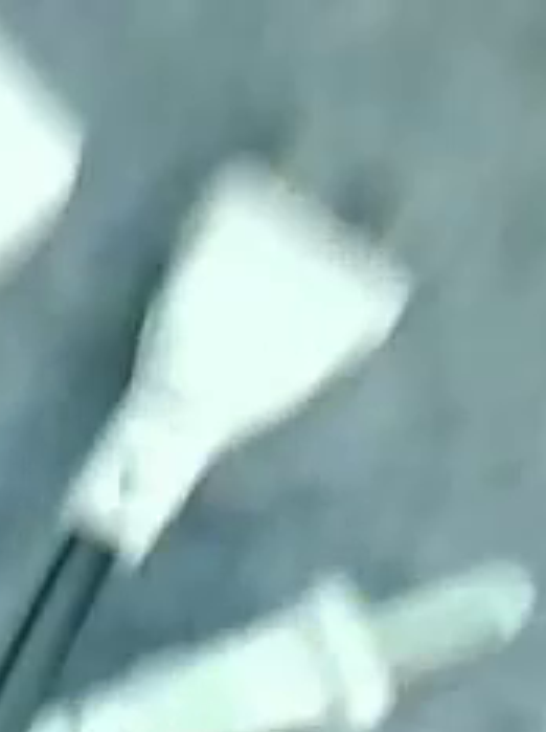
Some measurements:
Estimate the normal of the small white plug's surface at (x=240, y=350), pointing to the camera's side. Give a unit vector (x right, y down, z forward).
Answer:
(0.34, -0.25, -0.91)
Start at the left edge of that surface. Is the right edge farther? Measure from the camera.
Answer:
Yep
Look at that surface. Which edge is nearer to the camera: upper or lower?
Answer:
Lower
